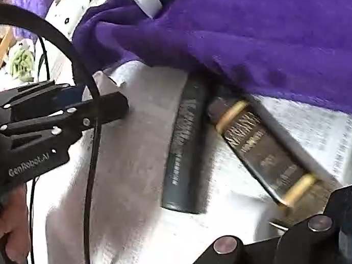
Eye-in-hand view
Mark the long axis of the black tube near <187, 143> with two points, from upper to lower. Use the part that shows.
<202, 75> and <179, 212>

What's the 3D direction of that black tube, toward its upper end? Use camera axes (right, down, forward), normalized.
(0.23, -0.92, 0.31)

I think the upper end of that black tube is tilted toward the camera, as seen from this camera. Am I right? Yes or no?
No.

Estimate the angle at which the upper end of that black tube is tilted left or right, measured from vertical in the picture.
Right by 9°.

